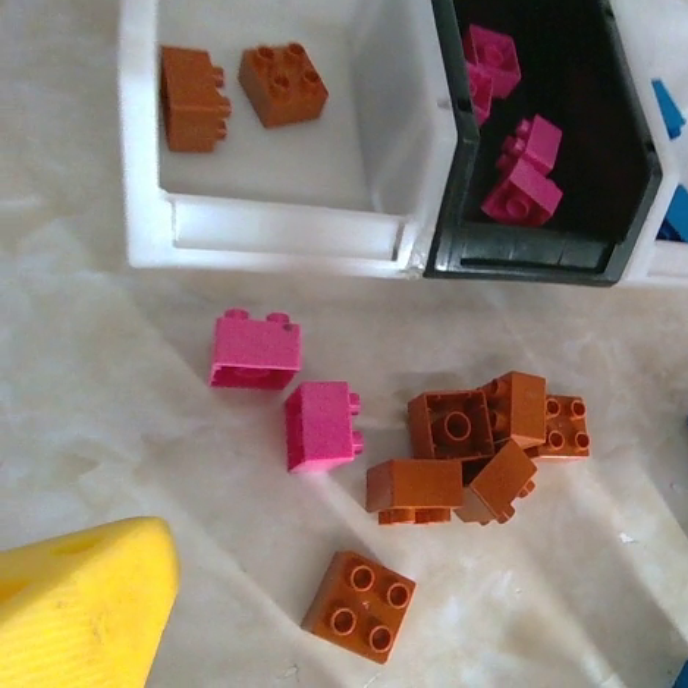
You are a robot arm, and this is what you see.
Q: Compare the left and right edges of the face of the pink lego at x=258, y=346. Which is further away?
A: Right.
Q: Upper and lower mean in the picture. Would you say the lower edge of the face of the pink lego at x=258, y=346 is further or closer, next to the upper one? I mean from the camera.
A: Closer.
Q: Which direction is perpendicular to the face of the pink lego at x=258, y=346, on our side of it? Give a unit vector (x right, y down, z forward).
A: [0.26, -0.34, -0.90]
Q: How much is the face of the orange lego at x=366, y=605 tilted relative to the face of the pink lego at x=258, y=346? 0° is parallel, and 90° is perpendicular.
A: 2°.
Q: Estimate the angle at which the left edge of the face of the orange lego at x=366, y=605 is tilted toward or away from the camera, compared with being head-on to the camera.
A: Toward by 18°.
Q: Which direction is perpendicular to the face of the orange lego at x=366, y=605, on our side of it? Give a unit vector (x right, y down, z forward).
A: [0.27, -0.30, -0.92]
